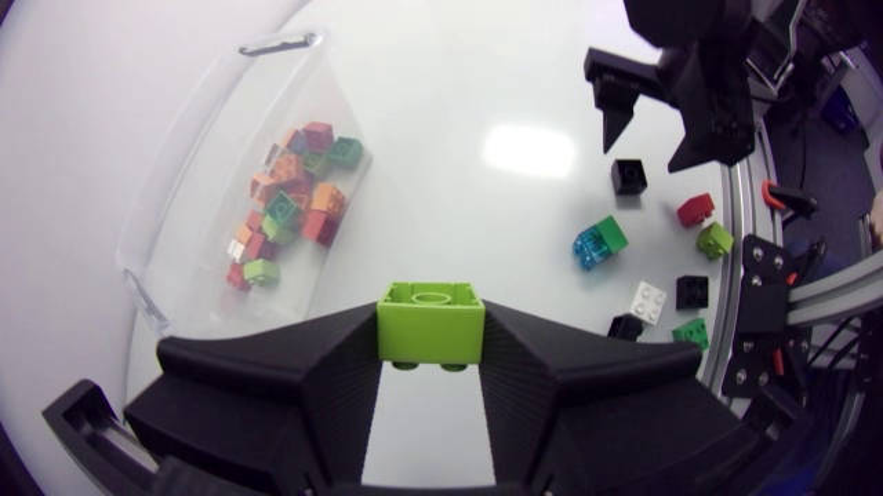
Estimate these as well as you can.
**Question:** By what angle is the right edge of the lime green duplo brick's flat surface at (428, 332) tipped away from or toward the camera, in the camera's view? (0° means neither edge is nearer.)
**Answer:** toward the camera by 3 degrees

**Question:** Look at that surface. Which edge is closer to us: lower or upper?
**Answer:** the upper edge

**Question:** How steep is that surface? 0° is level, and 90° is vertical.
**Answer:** 25 degrees

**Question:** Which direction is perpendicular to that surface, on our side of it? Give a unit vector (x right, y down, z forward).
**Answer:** (0.00, 0.11, -0.99)

